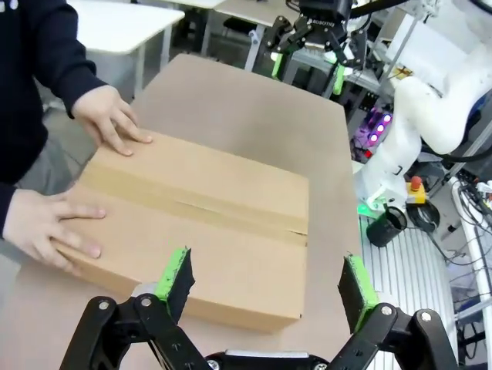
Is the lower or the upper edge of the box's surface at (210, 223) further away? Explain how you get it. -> Normal (right, down, forward): [0.24, -0.61, -0.76]
Result: upper
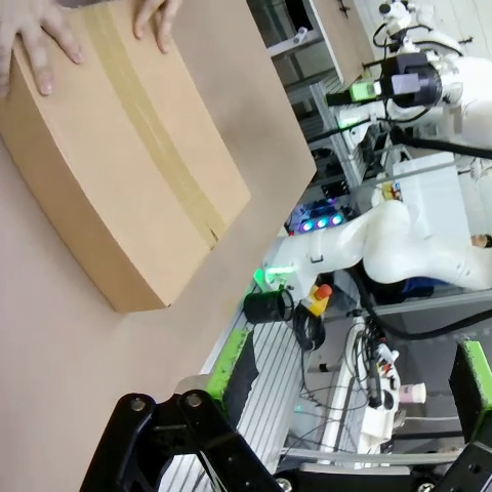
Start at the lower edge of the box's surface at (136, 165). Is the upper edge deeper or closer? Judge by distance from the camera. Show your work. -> Normal (right, down, forward): [0.79, -0.17, -0.60]
Result: deeper
